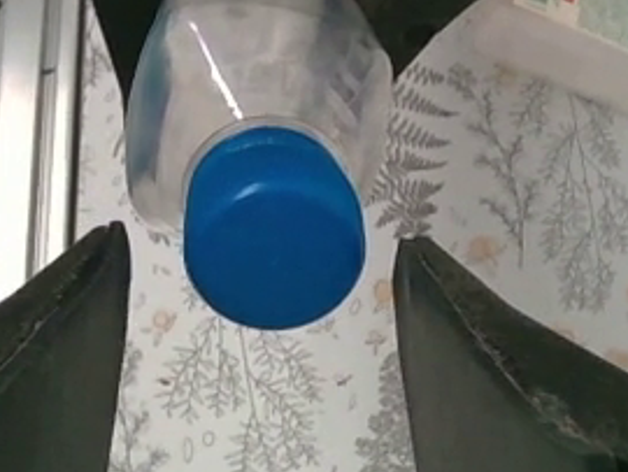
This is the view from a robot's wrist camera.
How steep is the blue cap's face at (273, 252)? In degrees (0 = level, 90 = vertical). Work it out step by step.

Normal (right, down, forward): [0.13, 0.41, -0.90]
Up: [0.20, -0.22, -0.96]
Result: 37°

